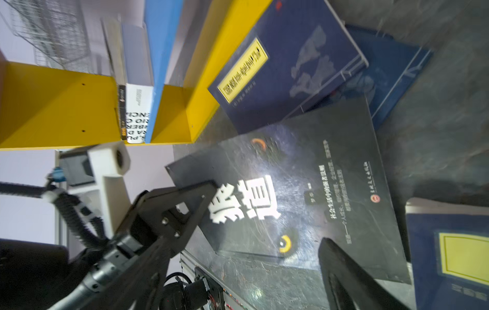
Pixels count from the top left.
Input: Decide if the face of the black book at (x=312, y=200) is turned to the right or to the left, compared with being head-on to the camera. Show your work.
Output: Normal (right, down, forward): x=-0.48, y=0.17, z=-0.86
Result: to the left
